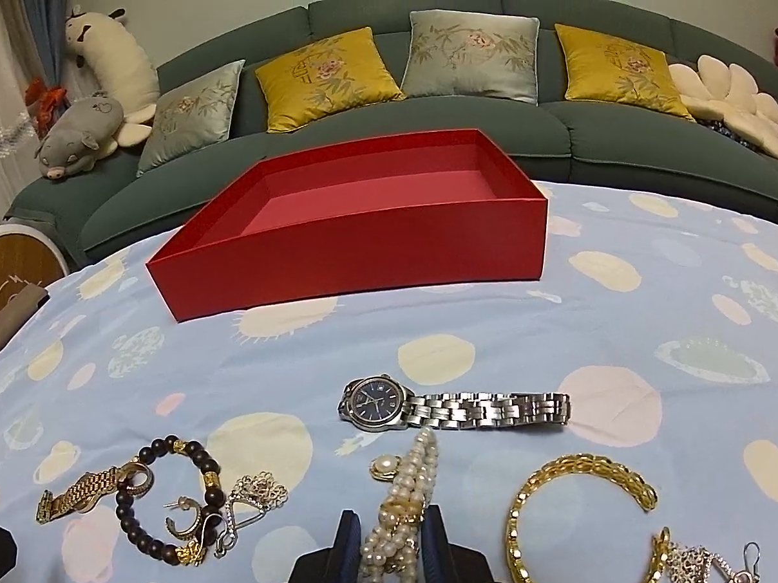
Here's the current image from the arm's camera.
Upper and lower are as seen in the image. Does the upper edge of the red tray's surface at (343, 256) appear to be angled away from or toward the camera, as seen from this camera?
toward

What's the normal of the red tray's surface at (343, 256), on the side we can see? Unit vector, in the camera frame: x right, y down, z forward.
[-0.04, 0.55, -0.83]

